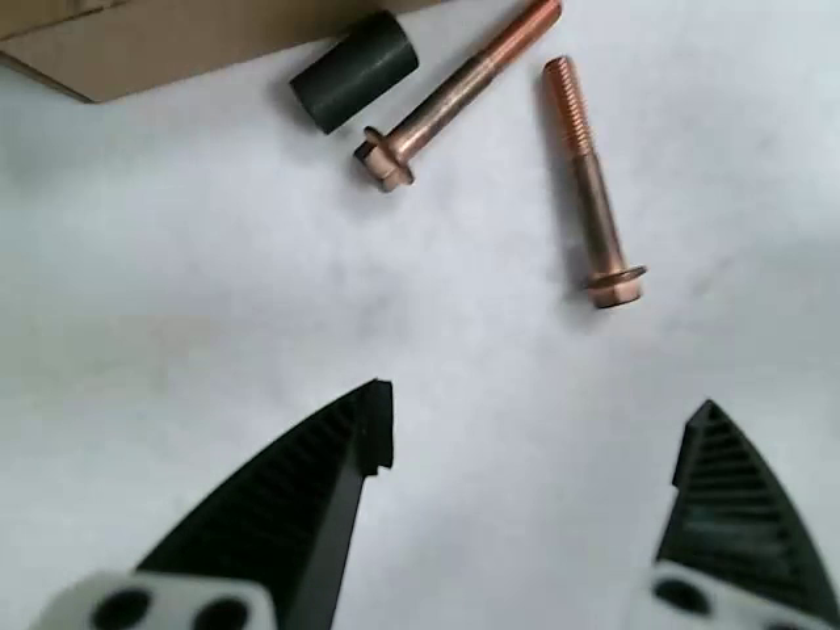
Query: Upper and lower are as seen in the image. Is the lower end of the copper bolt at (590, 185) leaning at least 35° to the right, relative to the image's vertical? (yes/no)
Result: no
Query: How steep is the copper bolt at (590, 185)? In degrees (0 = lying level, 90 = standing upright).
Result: 3°
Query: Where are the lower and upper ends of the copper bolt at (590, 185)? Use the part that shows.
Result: (619, 304) and (559, 57)
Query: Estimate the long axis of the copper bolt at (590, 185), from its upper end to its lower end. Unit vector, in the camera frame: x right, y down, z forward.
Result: (0.24, 0.97, 0.01)
